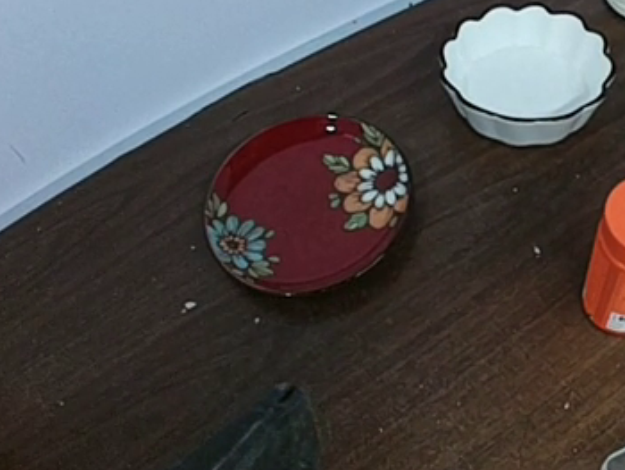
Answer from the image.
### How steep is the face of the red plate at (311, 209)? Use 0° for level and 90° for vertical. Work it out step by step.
Normal (right, down, forward): [-0.24, -0.51, -0.83]
Up: [-0.25, -0.52, -0.82]
Result: 1 degree.

